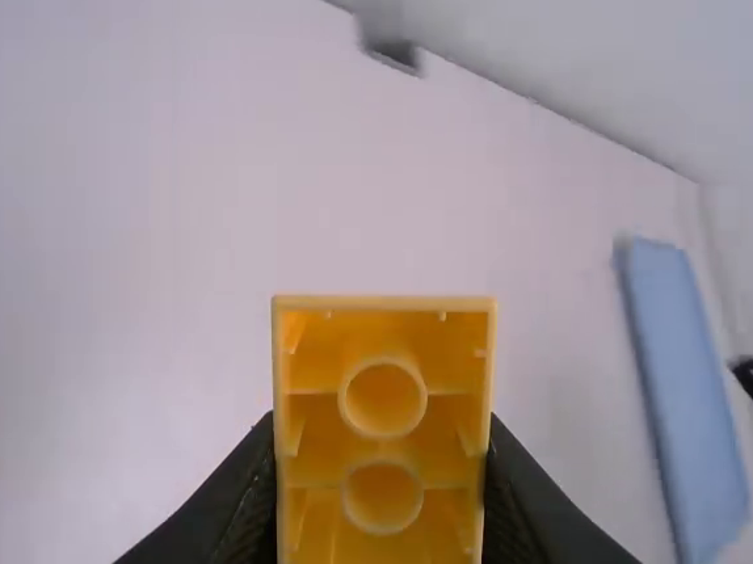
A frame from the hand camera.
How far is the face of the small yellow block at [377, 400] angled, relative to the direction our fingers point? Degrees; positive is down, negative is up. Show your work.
Normal (right, down, forward): [-0.01, 0.08, -1.00]
Fingers: [-0.01, -0.49, 0.87]
Result: -25
